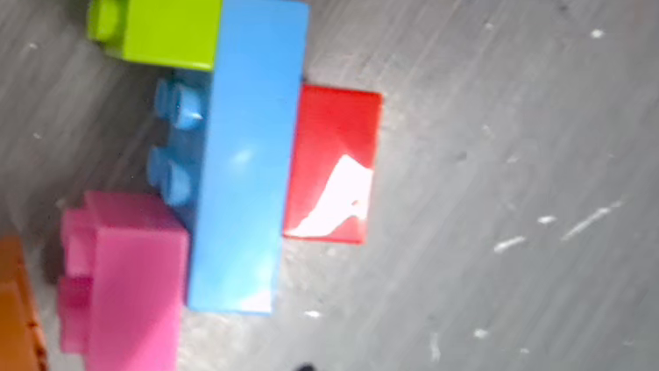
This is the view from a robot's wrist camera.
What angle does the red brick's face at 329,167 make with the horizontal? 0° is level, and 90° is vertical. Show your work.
Normal (right, down, forward): [0.53, 0.20, -0.82]
Up: [0.50, 0.20, -0.85]
Result: 3°.
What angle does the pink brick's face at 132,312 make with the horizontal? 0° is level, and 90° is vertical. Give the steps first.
Normal (right, down, forward): [0.47, 0.19, -0.86]
Up: [0.50, 0.20, -0.85]
Result: 2°.
